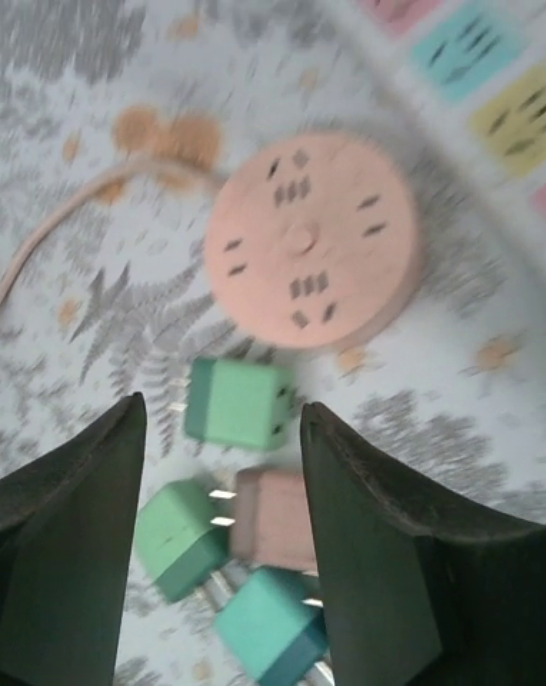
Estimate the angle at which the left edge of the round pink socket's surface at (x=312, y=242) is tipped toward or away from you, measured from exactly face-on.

18 deg away from me

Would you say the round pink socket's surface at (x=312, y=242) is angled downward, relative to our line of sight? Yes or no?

no

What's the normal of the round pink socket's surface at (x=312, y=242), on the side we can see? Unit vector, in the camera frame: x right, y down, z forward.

x=-0.37, y=-0.10, z=-0.92

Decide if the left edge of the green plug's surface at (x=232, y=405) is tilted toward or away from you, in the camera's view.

away from me

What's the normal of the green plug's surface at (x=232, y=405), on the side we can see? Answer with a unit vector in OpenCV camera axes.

x=-0.34, y=-0.12, z=-0.93

